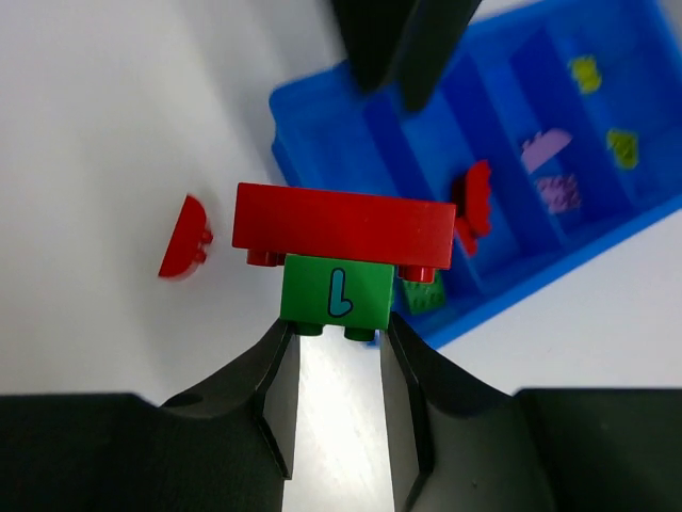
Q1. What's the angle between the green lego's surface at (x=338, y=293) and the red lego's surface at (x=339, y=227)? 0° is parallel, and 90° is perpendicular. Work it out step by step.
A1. Normal (right, down, forward): (-0.01, 0.04, -1.00)
Other normal: (-0.03, -0.02, -1.00)
Result: 4 deg.

